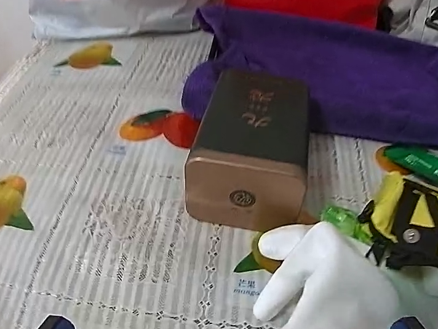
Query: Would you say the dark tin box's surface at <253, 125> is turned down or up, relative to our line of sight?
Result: up
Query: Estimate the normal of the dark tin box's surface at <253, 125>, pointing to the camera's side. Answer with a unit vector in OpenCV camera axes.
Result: [0.03, -0.71, -0.70]
